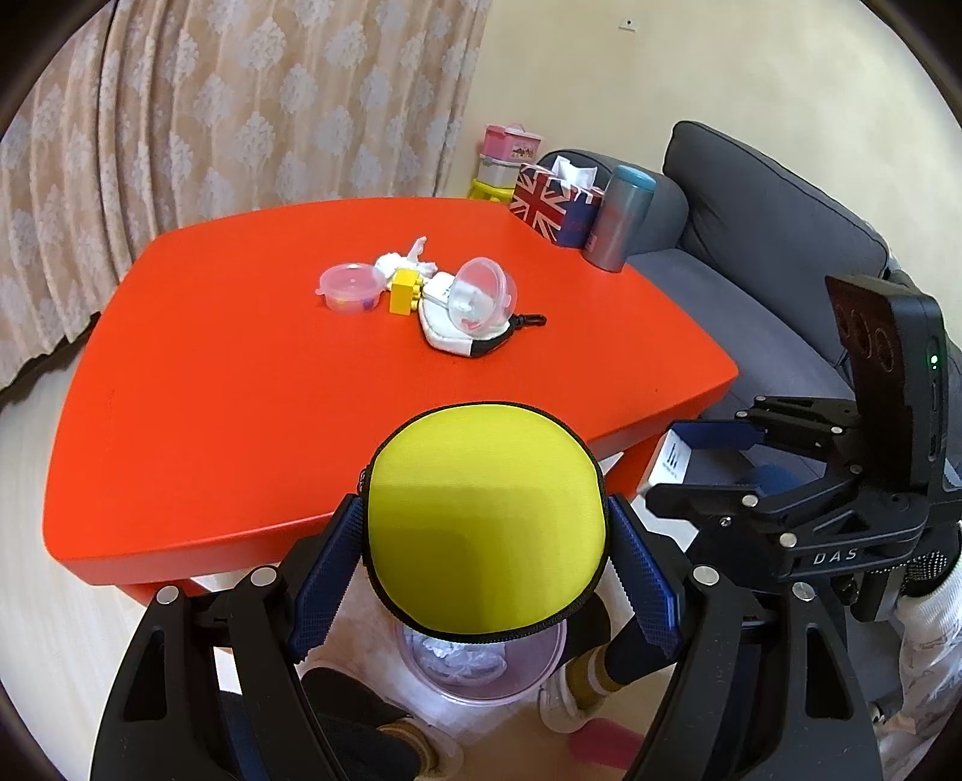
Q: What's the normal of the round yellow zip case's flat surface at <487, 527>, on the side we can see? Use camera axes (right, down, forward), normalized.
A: (0.05, -0.40, -0.91)
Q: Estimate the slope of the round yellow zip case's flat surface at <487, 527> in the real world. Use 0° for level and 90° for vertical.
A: 23°.
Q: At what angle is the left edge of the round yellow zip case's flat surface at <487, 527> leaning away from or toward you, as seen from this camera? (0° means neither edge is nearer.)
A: Toward by 4°.
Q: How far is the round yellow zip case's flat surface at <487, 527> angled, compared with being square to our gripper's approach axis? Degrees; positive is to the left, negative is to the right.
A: -3
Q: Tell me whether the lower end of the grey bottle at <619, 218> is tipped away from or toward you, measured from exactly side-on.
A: Away.
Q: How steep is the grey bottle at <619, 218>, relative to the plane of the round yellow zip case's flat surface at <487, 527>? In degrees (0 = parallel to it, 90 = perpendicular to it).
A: 67°.
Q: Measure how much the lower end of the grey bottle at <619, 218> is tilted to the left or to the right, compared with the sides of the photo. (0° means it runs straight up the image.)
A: Left by 21°.
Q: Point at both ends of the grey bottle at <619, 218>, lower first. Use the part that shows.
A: <599, 268> and <638, 167>
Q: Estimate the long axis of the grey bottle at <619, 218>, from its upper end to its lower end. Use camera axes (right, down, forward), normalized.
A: (-0.19, 0.71, 0.68)
